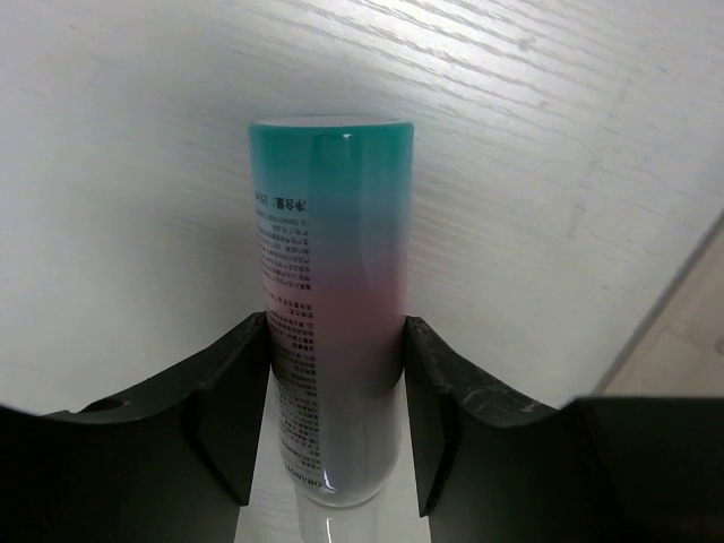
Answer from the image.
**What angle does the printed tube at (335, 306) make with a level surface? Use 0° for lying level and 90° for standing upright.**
2°

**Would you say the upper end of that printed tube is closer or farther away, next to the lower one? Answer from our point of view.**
closer

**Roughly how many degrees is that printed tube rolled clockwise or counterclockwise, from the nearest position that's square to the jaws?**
2° counterclockwise

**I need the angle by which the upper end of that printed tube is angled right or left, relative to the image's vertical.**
3° left

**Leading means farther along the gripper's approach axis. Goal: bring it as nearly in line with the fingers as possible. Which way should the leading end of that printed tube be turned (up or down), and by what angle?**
turn it 62° down

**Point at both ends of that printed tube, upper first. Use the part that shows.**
(326, 116) and (345, 506)

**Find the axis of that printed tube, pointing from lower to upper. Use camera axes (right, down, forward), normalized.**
[-0.02, -0.93, -0.37]

